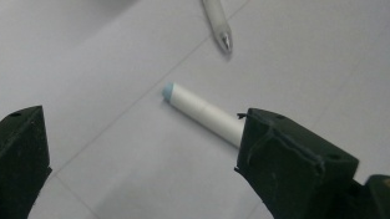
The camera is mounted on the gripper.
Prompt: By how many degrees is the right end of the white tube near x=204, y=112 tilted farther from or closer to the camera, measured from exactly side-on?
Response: Closer to the camera by 13 deg

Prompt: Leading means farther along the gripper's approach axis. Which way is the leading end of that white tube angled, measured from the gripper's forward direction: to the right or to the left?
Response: To the left

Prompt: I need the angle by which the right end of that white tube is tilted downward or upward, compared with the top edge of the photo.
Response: Downward by 31 deg

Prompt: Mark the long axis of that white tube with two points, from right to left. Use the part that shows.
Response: x=246, y=137 and x=164, y=88

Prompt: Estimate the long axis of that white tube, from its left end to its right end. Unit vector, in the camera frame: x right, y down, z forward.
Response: (0.82, 0.51, -0.25)

